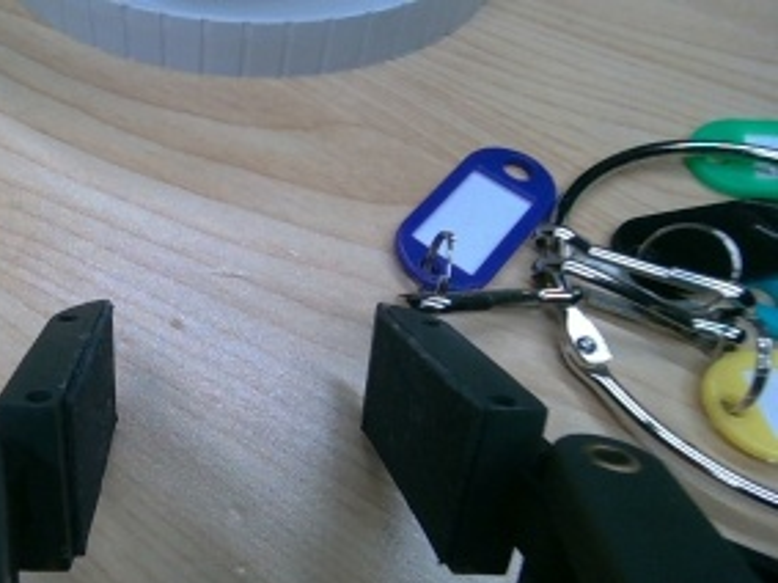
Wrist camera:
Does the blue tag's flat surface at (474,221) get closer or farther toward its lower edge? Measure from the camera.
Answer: closer
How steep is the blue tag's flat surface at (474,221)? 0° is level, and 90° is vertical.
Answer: 2 deg
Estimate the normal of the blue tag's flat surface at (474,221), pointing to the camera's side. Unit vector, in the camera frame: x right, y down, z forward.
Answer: x=0.29, y=-0.56, z=-0.78
